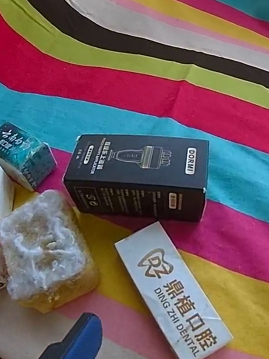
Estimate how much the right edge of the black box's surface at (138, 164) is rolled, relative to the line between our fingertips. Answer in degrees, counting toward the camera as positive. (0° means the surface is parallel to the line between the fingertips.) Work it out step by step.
Normal (right, down, forward): x=-0.12, y=-0.58, z=-0.81
Line between the fingertips: x=0.97, y=-0.02, z=-0.23
Result: -5
